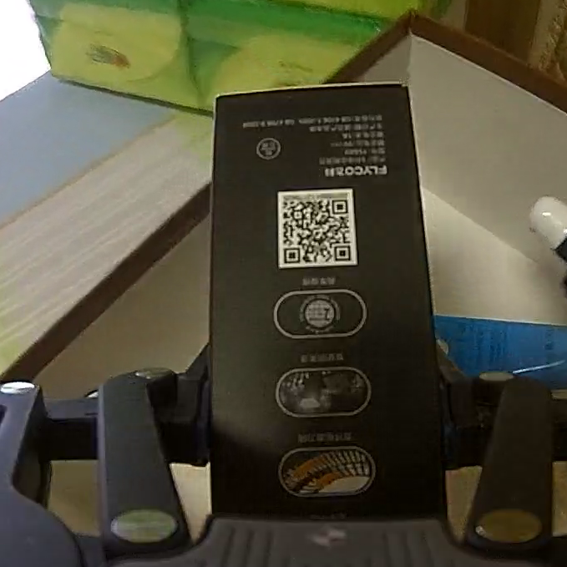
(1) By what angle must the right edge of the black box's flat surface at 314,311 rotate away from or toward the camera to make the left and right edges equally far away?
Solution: Turn it away from the camera by 1°
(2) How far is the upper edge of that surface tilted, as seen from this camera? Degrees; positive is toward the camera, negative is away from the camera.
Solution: -14
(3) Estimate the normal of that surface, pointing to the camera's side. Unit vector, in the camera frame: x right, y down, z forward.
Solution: [-0.06, -0.28, -0.96]
